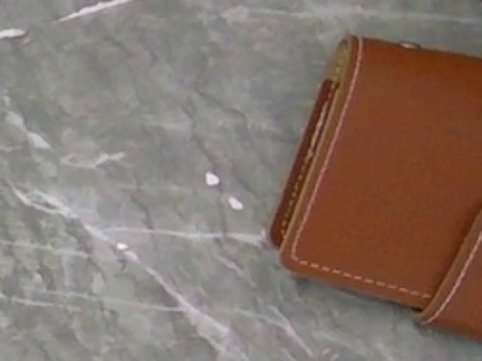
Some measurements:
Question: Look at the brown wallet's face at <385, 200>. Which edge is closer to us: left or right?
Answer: Left

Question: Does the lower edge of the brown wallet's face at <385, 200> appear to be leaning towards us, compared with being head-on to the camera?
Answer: Yes

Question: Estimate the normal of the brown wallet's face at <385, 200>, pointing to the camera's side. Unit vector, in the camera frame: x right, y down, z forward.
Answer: [0.28, -0.21, -0.94]

